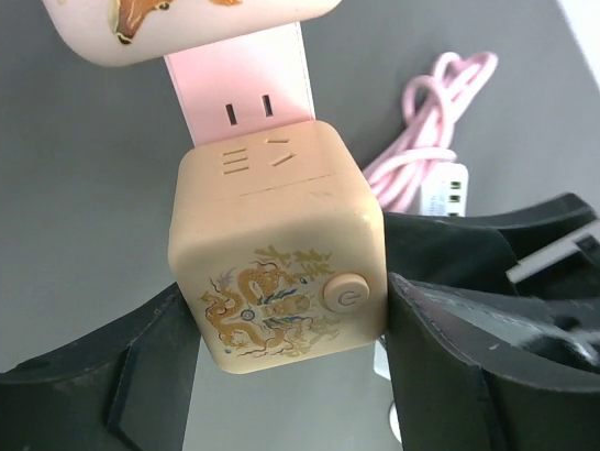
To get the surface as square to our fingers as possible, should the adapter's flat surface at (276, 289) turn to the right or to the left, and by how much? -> Turn it left by 10 degrees.
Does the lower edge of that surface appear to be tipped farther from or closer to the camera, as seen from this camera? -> Farther.
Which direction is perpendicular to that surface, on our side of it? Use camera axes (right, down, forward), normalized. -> (0.17, 0.48, -0.86)
